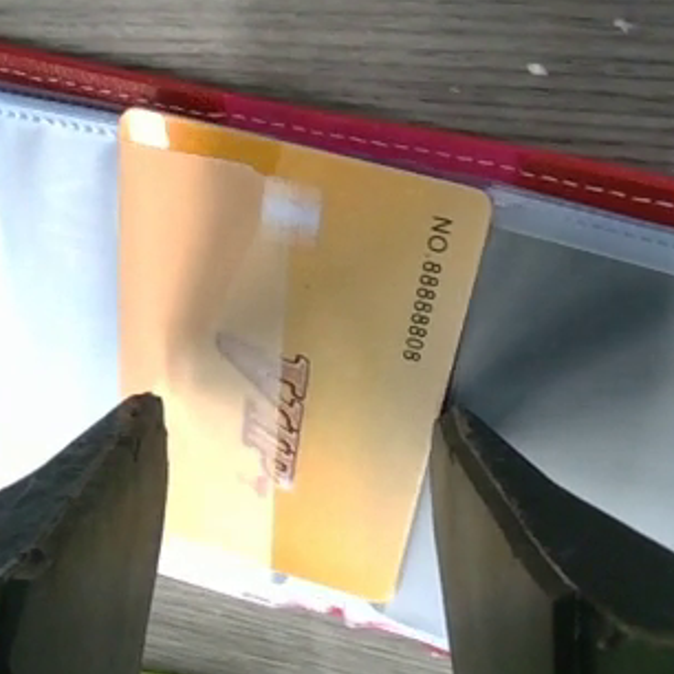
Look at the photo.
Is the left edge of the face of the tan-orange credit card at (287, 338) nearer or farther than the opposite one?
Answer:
farther
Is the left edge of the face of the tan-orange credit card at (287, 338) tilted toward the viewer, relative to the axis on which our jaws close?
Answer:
no
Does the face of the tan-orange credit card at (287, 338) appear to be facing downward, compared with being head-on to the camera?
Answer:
yes
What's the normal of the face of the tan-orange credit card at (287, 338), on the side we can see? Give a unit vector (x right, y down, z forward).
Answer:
[-0.26, 0.47, -0.84]
